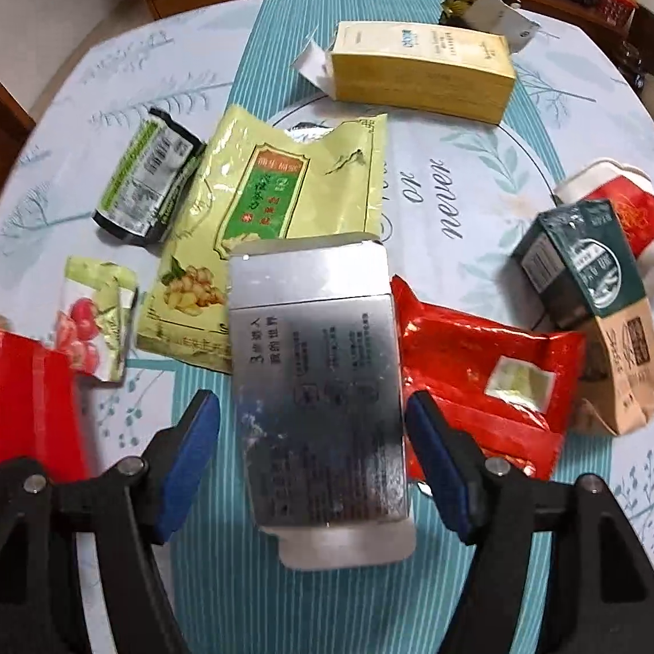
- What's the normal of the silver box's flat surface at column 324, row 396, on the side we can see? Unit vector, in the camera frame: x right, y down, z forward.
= (-0.04, -0.05, -1.00)
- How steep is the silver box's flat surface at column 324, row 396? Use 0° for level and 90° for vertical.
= 11°.
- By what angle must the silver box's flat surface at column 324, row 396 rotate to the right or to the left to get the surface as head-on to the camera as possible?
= Turn it to the right by 3°.
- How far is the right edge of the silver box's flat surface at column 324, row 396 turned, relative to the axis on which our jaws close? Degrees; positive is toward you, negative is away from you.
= 5
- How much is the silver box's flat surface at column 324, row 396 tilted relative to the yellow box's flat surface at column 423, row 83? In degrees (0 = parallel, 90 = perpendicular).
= 71°.
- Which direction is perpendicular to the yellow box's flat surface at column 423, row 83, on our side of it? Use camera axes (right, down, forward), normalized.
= (-0.17, 0.92, -0.36)
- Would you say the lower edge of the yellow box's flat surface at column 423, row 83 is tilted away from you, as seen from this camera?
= Yes.
